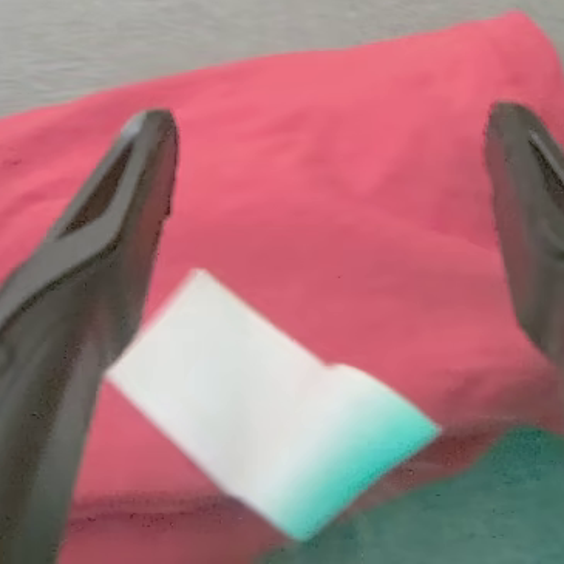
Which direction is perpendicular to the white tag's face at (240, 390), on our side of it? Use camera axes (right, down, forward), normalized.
x=-0.20, y=-0.44, z=-0.87

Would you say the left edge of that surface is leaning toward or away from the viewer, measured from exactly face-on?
Away

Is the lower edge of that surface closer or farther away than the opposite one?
Closer

